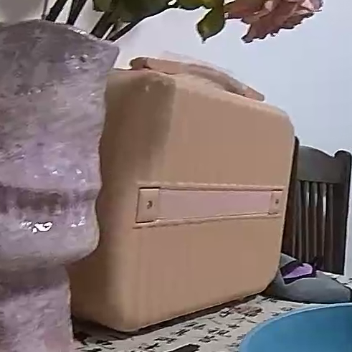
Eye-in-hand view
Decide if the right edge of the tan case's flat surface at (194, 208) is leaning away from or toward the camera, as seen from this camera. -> away
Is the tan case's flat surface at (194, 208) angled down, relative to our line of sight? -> yep
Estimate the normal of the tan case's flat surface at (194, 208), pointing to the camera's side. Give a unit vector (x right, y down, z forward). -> [0.76, 0.11, -0.64]
